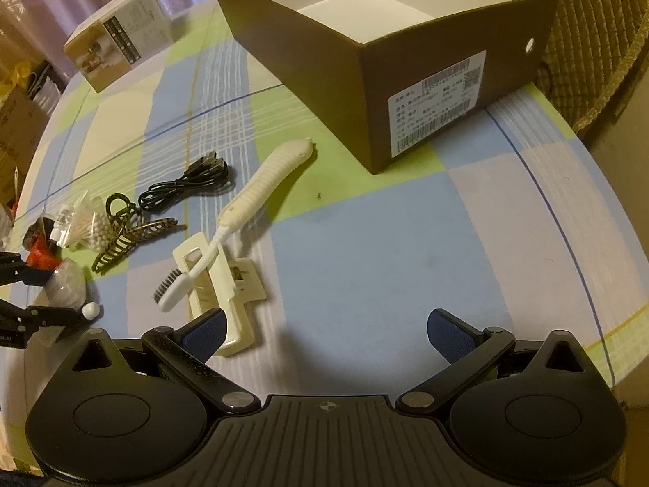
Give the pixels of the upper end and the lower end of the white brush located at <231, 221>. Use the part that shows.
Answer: <305, 135> and <164, 311>
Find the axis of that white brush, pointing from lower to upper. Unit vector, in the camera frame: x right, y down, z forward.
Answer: x=0.49, y=-0.77, z=0.41
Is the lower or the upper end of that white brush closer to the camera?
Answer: the lower end
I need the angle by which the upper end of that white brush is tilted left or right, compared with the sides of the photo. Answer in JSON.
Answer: {"direction": "right", "degrees": 39}
